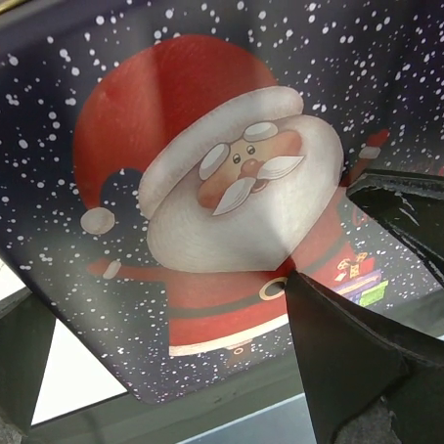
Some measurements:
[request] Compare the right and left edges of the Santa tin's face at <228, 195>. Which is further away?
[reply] right
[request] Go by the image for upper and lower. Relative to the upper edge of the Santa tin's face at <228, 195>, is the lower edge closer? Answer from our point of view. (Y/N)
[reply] N
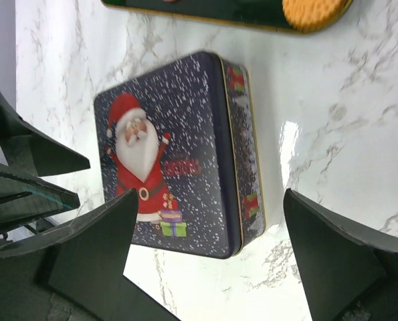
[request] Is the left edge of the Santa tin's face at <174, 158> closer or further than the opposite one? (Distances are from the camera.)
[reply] further
